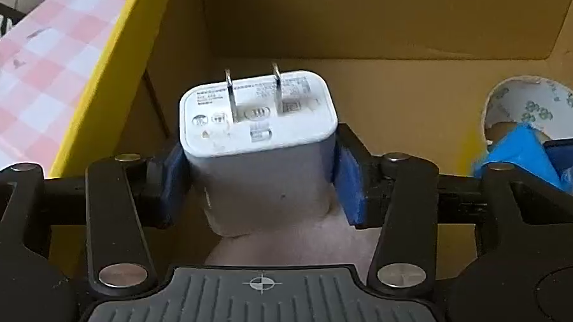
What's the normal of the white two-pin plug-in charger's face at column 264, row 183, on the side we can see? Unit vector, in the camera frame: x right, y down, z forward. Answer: [0.18, 0.79, -0.58]
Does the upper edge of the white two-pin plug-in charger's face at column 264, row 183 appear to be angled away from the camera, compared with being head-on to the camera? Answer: no
